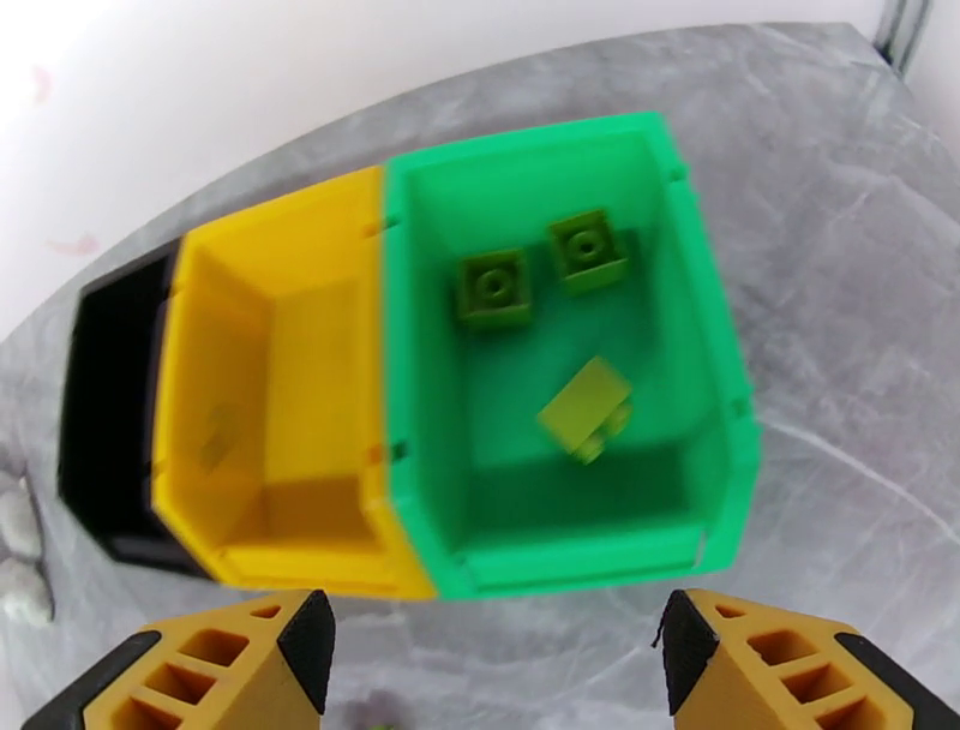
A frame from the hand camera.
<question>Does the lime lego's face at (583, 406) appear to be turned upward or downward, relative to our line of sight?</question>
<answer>Up</answer>
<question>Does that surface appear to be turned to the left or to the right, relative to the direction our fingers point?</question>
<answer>Left</answer>
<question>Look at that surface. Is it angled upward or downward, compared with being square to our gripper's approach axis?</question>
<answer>Up</answer>
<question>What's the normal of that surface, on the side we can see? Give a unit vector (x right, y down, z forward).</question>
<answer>[-0.19, -0.25, -0.95]</answer>
